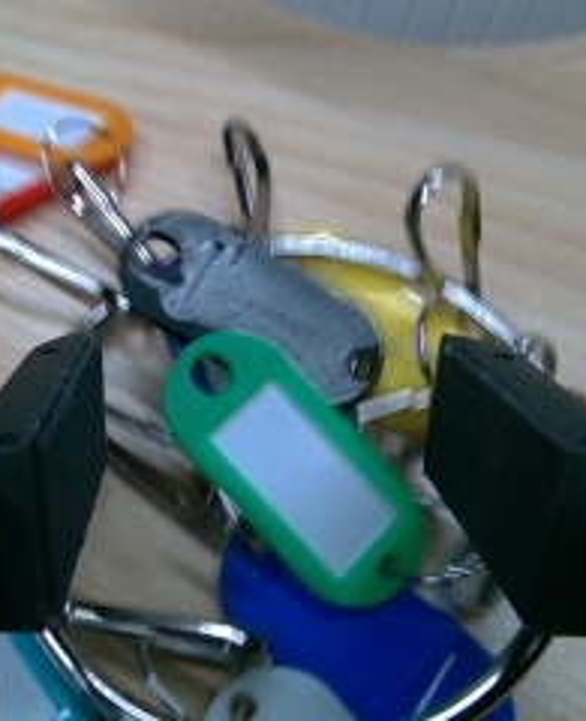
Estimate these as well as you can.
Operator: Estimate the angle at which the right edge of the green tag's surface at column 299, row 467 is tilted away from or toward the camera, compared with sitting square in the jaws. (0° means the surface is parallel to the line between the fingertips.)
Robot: 5° away.
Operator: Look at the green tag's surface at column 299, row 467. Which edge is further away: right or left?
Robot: Right.
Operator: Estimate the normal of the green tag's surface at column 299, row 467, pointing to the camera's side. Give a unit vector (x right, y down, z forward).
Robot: x=0.21, y=-0.25, z=-0.94
